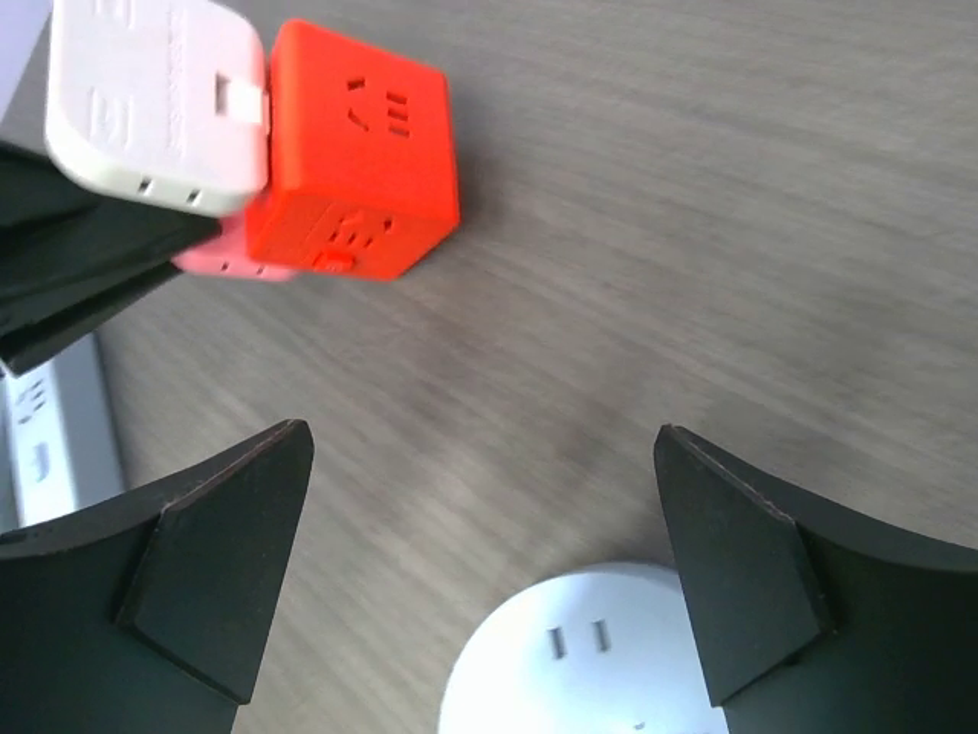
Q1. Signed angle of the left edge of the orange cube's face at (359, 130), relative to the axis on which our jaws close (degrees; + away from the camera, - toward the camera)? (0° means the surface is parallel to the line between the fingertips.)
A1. -34

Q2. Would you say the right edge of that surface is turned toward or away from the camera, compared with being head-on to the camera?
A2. away

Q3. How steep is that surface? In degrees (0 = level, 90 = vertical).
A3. 61 degrees

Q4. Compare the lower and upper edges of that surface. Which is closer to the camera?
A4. lower

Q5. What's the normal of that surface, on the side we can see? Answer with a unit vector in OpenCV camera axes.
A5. x=0.55, y=-0.23, z=-0.80

